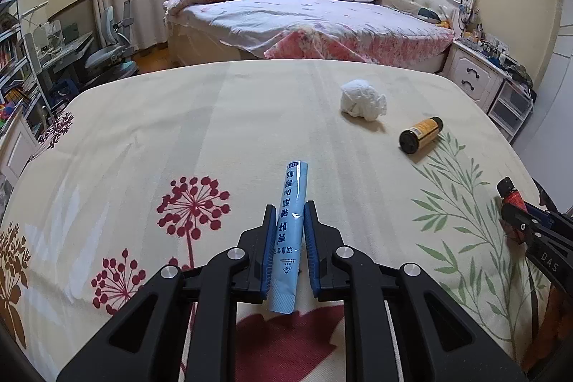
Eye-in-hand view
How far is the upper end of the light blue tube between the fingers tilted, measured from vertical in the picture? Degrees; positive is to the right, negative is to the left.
6

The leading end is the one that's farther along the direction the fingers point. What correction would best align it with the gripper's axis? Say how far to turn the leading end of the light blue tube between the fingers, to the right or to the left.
Turn it 7° to the left.

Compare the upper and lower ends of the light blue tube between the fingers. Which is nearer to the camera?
The lower end.

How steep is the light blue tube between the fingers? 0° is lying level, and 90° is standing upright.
1°.

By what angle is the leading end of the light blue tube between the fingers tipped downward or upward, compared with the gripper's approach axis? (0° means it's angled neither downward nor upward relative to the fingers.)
33° upward.

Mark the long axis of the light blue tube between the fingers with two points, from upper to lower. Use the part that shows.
(297, 160) and (280, 313)

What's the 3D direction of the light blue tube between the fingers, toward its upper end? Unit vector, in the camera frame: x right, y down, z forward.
[0.11, -0.83, 0.54]

